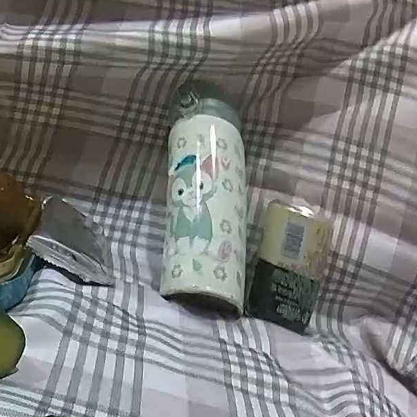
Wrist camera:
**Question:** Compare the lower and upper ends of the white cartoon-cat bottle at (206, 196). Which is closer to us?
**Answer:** Lower.

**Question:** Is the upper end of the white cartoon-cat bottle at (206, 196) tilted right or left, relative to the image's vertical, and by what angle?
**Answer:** 2° left.

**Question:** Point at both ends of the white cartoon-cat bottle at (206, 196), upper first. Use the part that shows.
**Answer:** (197, 83) and (205, 311)

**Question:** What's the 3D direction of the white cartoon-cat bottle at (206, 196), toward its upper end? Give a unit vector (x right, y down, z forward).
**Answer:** [0.02, -0.87, 0.49]

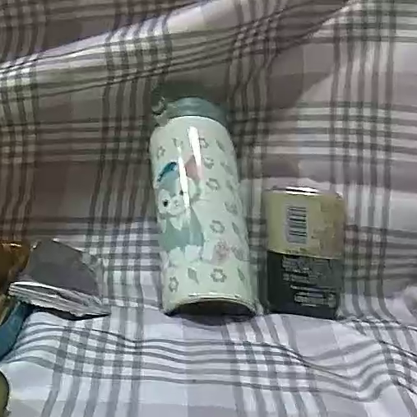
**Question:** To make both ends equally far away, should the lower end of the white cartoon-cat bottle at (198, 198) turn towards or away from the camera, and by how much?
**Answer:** Turn it 33° away from the camera.

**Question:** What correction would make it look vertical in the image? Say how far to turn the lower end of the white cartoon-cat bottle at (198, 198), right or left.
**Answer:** Turn it 7° left.

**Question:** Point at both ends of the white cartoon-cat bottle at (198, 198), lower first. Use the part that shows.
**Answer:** (209, 316) and (182, 82)

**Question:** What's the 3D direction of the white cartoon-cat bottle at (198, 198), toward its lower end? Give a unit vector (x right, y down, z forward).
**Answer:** [0.07, 0.86, -0.51]

